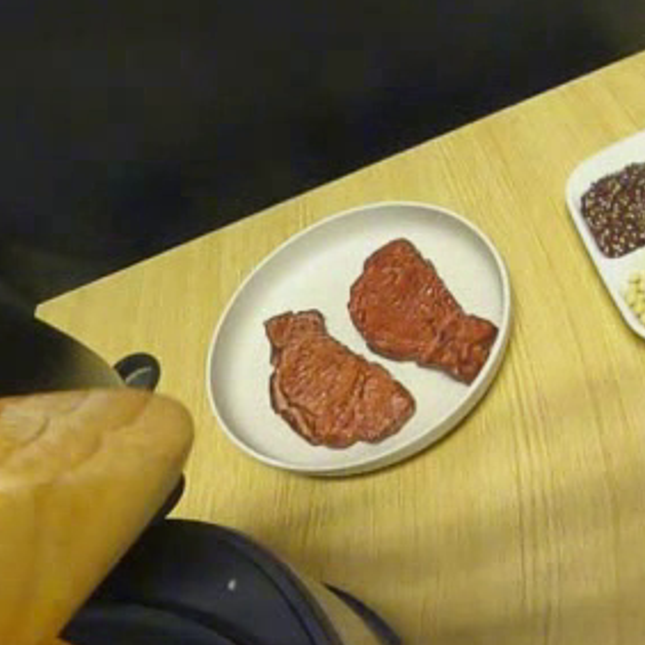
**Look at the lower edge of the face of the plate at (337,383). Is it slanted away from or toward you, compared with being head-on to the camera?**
Toward

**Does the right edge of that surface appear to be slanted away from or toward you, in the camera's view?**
Toward

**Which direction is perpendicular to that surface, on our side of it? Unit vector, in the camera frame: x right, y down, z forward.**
x=-0.45, y=-0.58, z=-0.68

